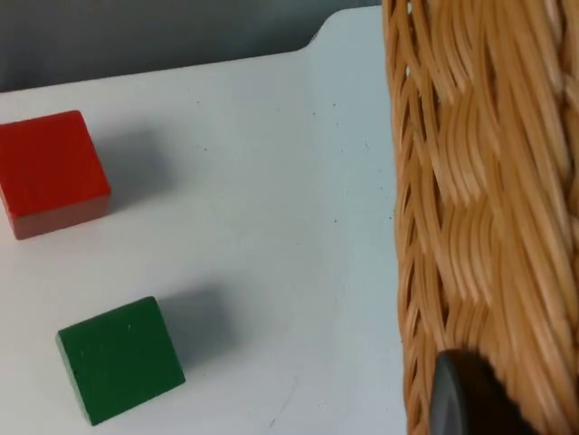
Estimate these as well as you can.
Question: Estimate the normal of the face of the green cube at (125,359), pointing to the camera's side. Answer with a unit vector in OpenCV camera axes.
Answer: x=0.40, y=-0.28, z=-0.87

